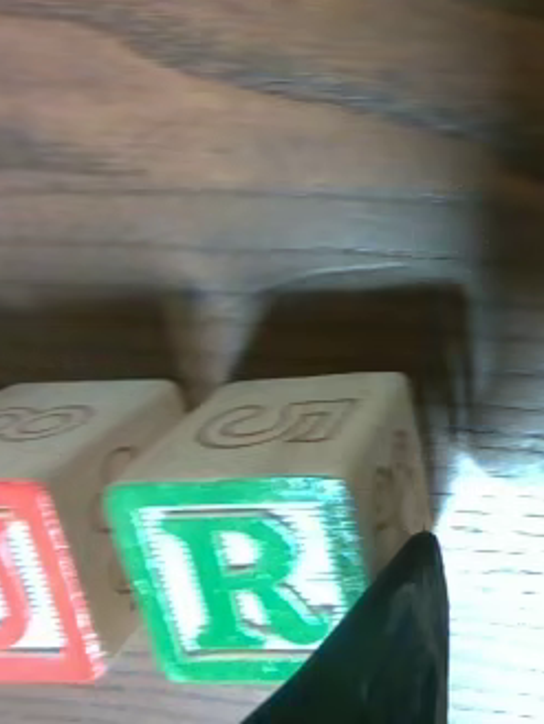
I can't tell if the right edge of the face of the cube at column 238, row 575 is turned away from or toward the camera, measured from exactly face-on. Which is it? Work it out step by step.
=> Normal (right, down, forward): [-0.37, 0.33, -0.87]
Result: toward
